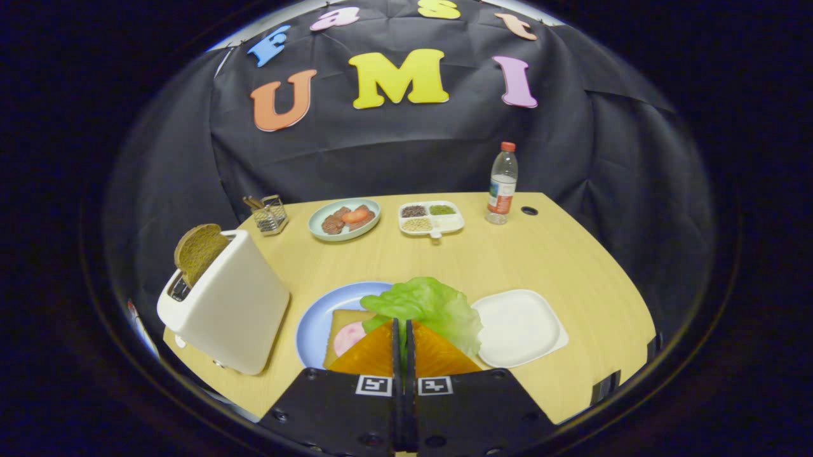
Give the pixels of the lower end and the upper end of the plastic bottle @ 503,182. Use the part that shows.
495,223 and 507,141

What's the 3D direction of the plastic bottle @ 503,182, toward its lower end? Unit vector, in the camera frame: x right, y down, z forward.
(0.03, 0.87, 0.49)

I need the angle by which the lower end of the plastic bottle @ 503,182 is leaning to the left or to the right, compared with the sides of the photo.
8° to the left

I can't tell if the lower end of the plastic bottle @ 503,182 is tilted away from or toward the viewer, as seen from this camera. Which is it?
Away from the viewer

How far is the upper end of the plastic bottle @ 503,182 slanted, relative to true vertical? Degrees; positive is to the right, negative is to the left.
0

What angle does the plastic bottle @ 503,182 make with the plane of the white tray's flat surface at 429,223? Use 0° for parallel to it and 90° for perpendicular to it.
84°

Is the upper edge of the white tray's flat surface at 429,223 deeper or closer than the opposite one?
Deeper

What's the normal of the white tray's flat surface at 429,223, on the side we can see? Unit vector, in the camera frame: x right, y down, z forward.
(-0.06, -0.82, -0.58)

